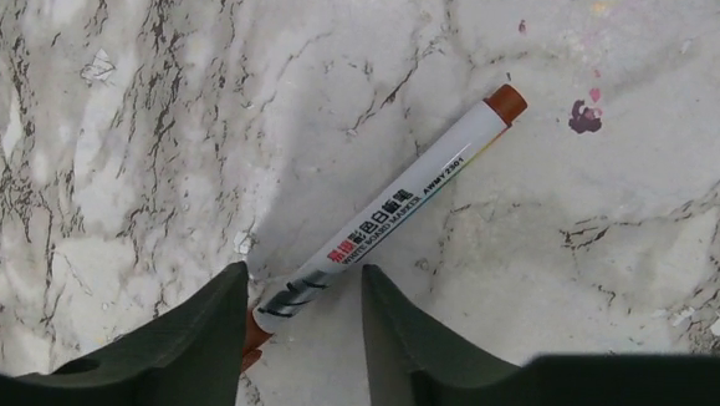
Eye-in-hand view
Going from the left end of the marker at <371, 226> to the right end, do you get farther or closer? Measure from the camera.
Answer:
Closer
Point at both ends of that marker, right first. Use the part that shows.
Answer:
<519, 94> and <228, 353>
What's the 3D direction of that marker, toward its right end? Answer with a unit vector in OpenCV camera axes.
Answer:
(0.72, -0.66, -0.23)
